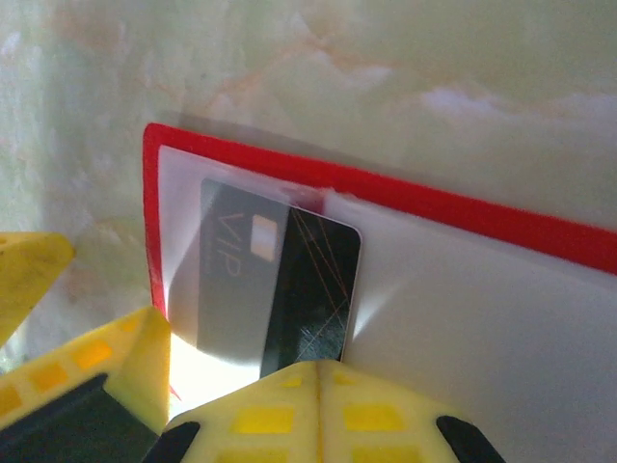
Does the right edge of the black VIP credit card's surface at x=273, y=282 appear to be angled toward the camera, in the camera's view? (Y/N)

Y

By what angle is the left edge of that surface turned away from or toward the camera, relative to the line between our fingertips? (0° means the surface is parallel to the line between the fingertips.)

35° away

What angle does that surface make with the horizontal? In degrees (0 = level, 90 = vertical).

1°

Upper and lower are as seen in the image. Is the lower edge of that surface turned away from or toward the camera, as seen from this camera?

away

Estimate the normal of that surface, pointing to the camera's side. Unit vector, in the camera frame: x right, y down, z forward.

[-0.59, 0.18, -0.79]

